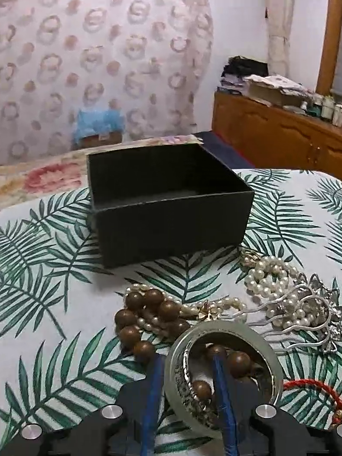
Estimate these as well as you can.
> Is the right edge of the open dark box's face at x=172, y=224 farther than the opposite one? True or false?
true
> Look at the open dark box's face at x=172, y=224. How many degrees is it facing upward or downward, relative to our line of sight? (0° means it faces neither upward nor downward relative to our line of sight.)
36° downward
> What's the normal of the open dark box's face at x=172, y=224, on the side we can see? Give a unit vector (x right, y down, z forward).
[0.30, 0.57, -0.76]
